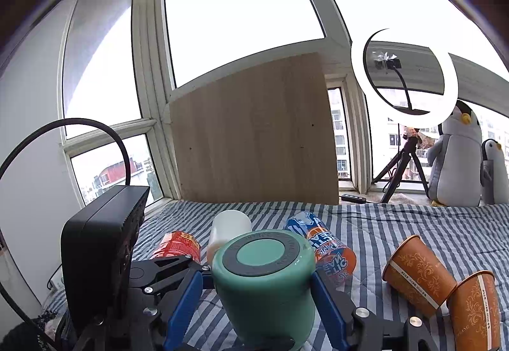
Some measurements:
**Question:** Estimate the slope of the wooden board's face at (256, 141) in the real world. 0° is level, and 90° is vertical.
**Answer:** 82°

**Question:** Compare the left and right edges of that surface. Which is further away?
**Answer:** the left edge

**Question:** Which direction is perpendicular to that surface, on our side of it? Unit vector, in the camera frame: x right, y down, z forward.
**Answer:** x=-0.47, y=0.16, z=-0.87

